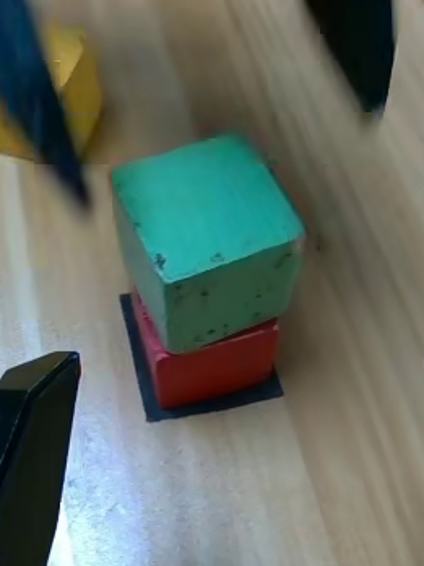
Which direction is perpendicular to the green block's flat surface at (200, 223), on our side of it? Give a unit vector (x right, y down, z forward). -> [0.00, -0.59, -0.81]
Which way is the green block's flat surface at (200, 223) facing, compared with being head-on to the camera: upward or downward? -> Upward.
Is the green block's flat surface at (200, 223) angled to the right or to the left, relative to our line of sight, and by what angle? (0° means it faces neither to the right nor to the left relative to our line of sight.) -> To the left by 1°.
